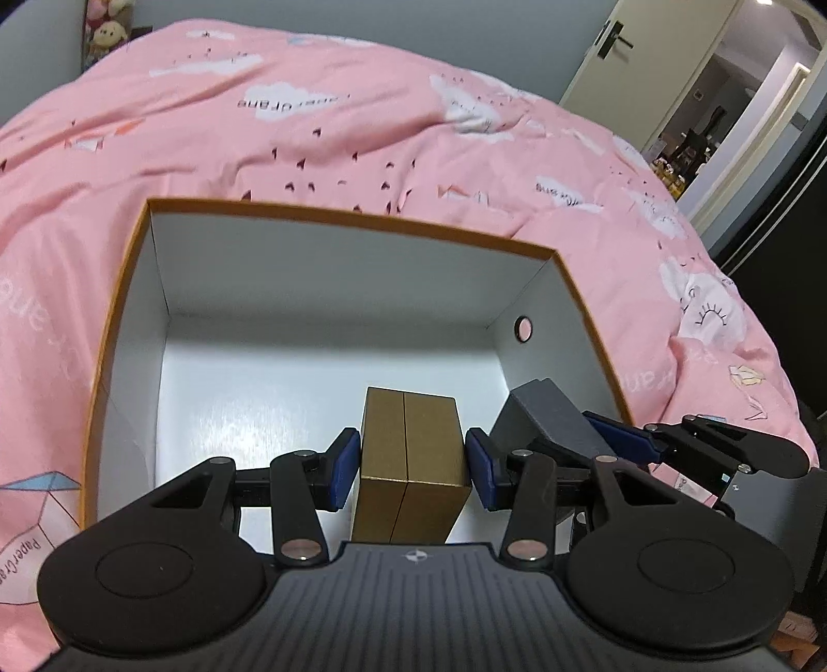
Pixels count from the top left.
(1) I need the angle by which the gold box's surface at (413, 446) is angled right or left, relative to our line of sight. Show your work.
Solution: Normal (right, down, forward): [0.15, -0.86, -0.50]
Result: right by 12 degrees
